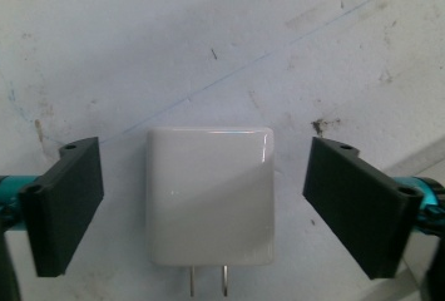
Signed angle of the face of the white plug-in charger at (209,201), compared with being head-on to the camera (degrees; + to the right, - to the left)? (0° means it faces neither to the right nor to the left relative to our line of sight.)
6
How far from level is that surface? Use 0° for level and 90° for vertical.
2°.
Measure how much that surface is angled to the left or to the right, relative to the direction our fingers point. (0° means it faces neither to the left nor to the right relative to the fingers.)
0°.
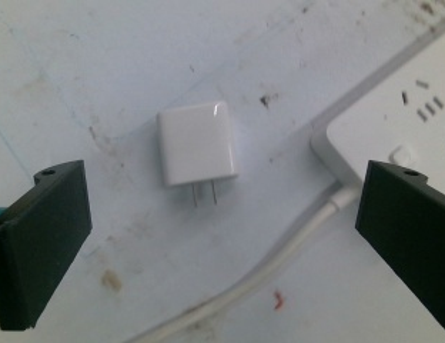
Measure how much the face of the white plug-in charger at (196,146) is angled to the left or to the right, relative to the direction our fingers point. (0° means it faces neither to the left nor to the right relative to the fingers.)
Left by 4°.
